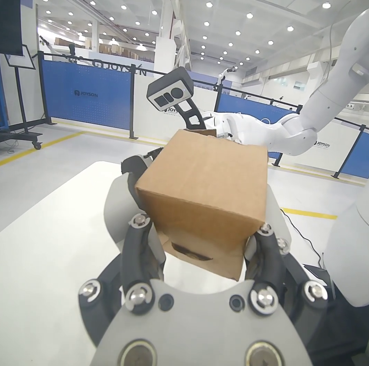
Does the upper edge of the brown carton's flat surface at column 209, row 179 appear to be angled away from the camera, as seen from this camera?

Yes

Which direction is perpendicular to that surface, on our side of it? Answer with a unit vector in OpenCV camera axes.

(-0.02, -0.68, -0.73)

